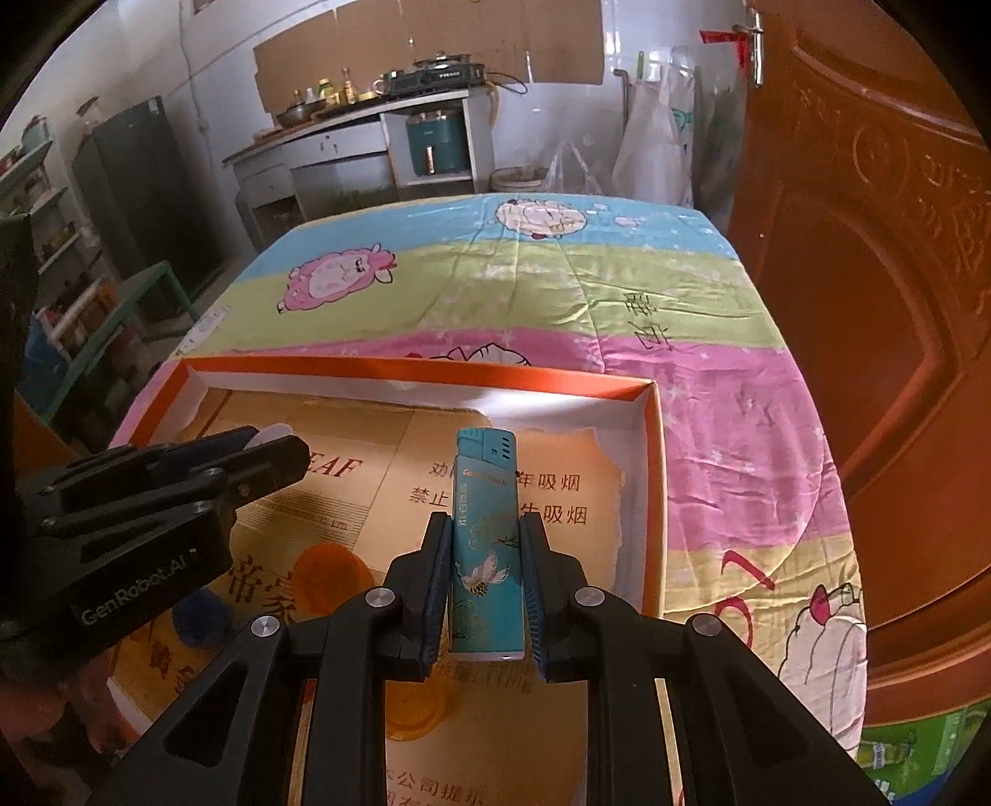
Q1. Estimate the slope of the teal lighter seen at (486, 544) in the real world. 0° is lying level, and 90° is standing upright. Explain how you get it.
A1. Ends: upper (486, 428); lower (487, 660)
Axis, lower to upper (right, down, forward): [-0.02, -0.77, 0.64]
Up: [-0.09, -0.65, -0.76]
Result: 1 degree

